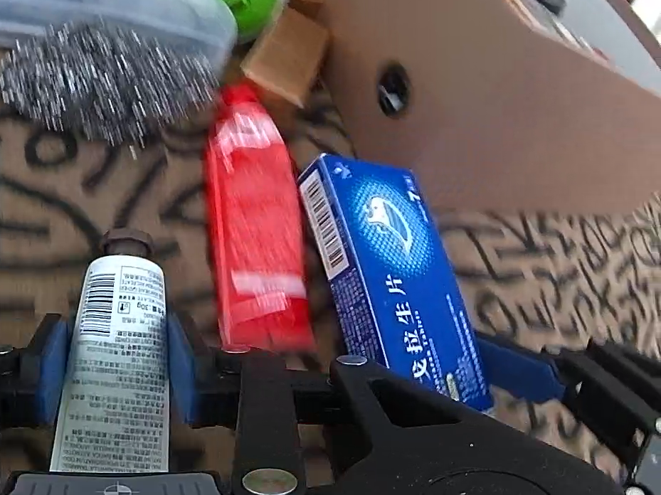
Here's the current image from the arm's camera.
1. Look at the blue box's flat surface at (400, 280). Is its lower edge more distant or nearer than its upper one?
Nearer
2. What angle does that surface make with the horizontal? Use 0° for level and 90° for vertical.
3°
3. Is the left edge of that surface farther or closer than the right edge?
Closer
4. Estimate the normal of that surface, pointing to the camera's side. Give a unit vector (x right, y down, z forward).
(0.52, -0.49, -0.71)
